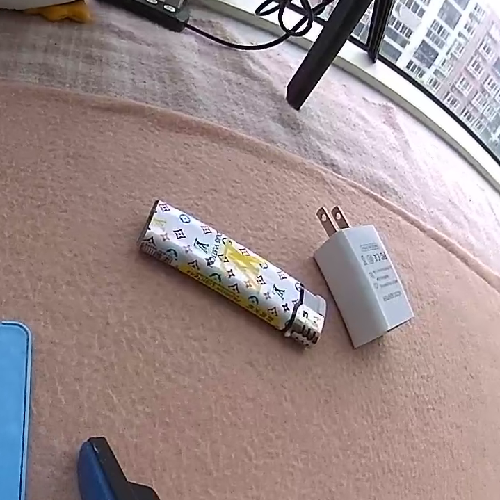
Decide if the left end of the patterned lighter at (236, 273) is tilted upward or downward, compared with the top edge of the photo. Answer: up
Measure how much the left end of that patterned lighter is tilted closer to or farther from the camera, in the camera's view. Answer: closer by 16°
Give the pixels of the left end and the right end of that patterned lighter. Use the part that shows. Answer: (146, 221) and (322, 331)
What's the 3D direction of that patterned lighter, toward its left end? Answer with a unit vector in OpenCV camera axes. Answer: x=-0.84, y=-0.48, z=-0.26
